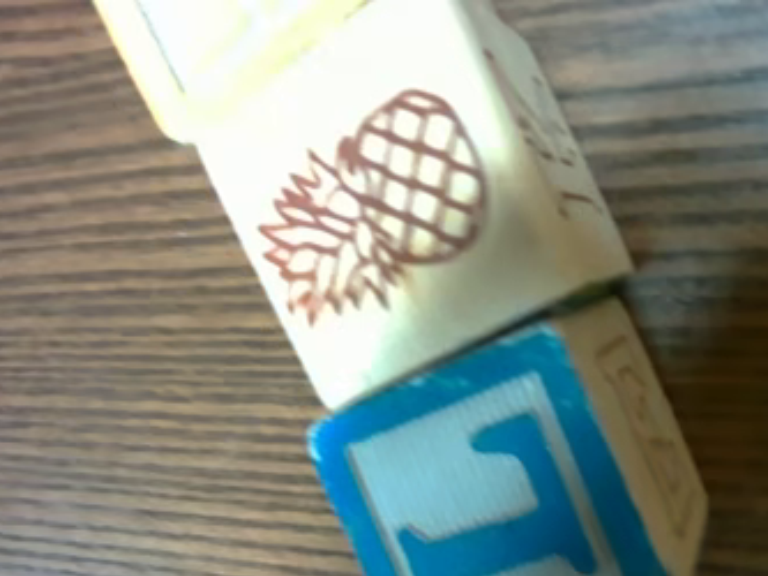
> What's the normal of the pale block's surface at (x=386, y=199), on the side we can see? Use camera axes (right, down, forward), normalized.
(-0.42, 0.06, -0.91)
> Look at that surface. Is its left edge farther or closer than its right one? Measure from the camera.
farther
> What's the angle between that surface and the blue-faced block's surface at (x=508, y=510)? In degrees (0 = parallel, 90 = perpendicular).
0 deg
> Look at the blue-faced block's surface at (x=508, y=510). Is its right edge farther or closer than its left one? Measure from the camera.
closer
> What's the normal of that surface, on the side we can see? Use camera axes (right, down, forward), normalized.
(-0.42, 0.05, -0.91)
